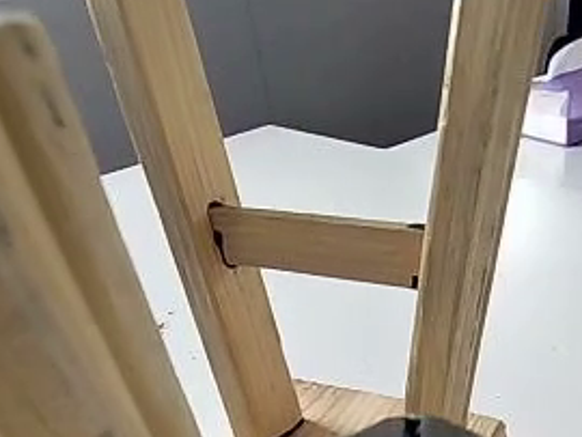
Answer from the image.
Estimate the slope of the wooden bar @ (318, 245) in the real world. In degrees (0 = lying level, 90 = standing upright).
3 degrees
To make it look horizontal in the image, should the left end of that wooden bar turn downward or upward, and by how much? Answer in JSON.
{"turn": "down", "degrees": 6}
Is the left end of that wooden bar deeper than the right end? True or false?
true
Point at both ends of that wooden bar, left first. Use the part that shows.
(209, 233) and (421, 256)
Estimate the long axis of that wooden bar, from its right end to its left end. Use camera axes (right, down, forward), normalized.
x=-0.84, y=-0.05, z=0.54
